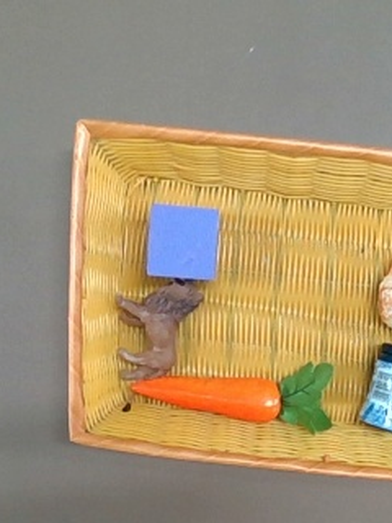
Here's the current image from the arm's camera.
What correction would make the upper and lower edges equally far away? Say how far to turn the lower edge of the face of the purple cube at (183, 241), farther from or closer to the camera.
Turn it farther from the camera by 8°
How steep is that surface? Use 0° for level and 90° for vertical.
1°
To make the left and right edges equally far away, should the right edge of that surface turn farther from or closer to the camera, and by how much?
Turn it farther from the camera by 7°
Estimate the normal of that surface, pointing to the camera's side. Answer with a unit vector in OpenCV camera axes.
[-0.10, -0.10, -0.99]
